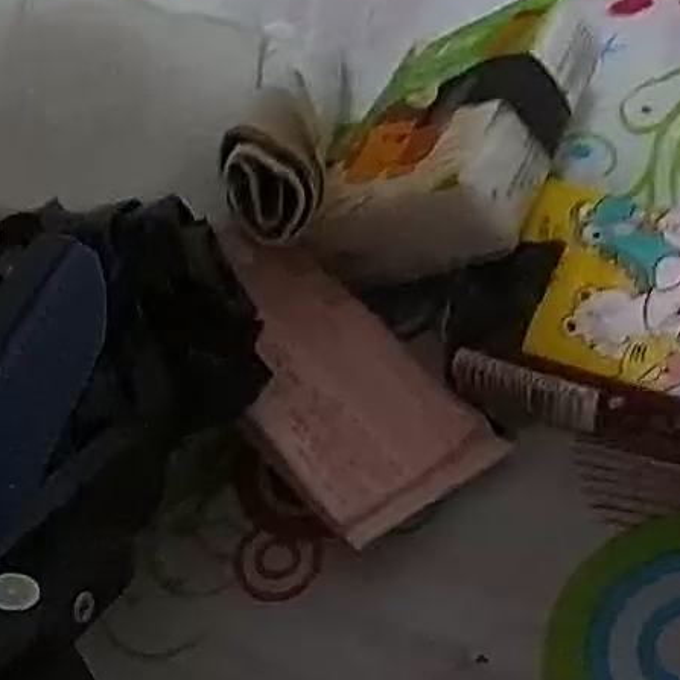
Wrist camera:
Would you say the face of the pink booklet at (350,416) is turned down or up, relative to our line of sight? Up
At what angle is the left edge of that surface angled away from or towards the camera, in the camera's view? Away by 2 degrees
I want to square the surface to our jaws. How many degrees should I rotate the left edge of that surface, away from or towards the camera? Turn it away from the camera by 2 degrees
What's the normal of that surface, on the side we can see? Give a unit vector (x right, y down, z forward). (-0.03, -0.55, -0.84)
